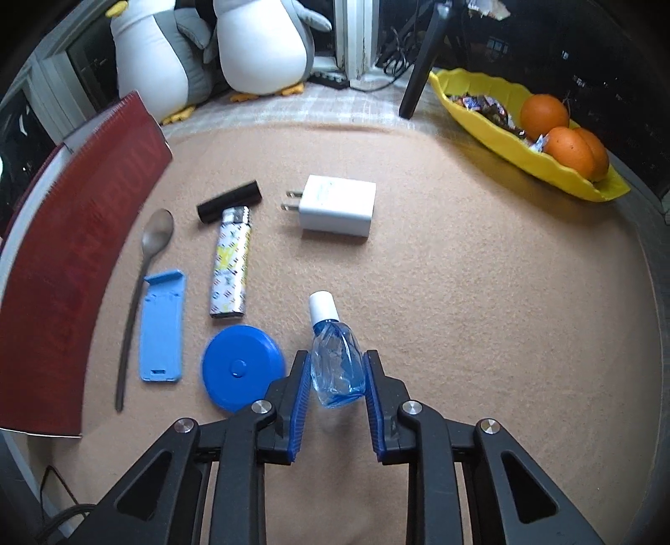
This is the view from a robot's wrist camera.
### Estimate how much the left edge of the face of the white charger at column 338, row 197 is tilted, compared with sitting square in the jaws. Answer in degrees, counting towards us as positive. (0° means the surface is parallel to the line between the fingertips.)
-1

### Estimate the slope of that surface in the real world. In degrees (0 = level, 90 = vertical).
2°

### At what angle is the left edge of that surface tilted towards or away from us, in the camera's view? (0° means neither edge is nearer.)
0°

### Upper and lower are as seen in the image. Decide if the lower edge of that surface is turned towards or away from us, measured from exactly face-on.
towards

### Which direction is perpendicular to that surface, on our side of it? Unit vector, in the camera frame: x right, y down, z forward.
(-0.02, -0.42, -0.91)

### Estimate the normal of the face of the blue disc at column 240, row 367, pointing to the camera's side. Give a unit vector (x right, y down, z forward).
(-0.03, -0.39, -0.92)

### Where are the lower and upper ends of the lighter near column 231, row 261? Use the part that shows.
column 226, row 318 and column 239, row 205

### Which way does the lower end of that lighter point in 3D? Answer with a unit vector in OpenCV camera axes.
(0.07, 0.89, -0.44)

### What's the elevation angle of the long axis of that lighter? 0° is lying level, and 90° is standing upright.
0°

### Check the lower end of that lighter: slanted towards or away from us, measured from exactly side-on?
towards

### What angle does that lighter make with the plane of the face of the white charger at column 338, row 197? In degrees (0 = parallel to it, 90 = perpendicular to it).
2°

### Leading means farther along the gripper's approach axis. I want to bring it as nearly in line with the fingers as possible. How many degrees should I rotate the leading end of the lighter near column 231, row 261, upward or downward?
turn it down by 53°

